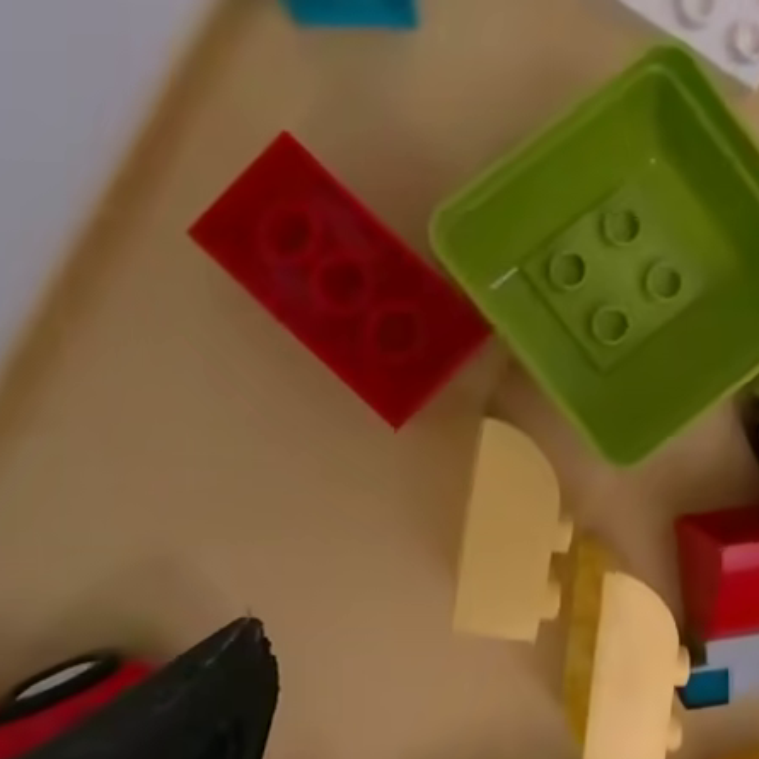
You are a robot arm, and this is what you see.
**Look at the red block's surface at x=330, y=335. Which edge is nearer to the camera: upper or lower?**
Lower

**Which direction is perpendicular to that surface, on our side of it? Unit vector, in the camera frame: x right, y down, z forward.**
[-0.05, -0.09, -1.00]

